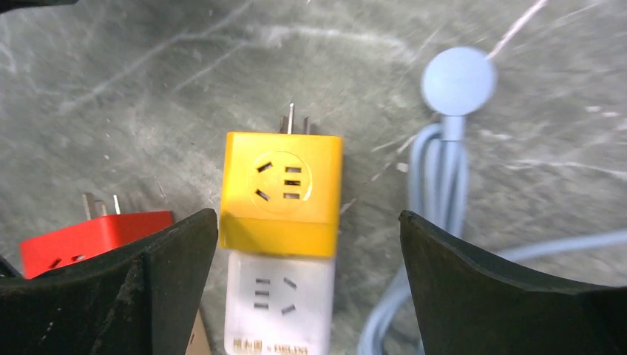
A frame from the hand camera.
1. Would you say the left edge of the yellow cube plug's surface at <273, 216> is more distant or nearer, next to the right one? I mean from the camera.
More distant.
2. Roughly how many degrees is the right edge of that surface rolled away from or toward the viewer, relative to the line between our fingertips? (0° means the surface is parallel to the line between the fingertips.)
4° toward the viewer.
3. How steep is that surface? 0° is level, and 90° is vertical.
7°.
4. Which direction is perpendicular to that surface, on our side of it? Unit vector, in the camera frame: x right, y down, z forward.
[-0.10, -0.03, -0.99]
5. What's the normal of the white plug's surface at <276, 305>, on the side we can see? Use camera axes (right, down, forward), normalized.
[-0.09, -0.02, -1.00]
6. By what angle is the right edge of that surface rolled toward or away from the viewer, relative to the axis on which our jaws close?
4° toward the viewer.
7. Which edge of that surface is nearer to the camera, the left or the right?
The right edge.
